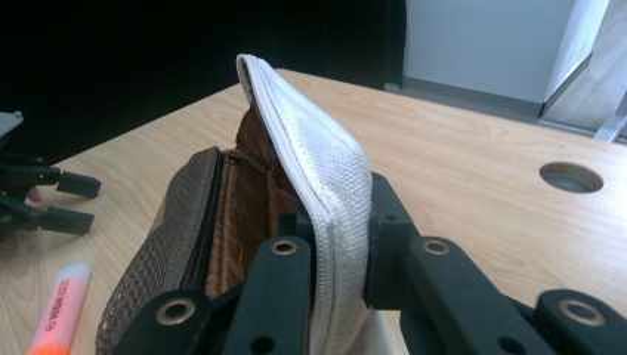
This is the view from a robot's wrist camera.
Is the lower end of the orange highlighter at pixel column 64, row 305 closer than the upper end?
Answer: Yes
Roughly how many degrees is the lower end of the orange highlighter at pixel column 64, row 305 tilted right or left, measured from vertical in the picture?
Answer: 19 degrees left
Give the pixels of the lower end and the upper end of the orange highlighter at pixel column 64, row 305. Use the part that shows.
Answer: column 46, row 354 and column 79, row 261
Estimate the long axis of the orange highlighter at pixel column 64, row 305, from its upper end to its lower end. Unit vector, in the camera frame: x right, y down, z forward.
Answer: (0.31, 0.56, -0.77)
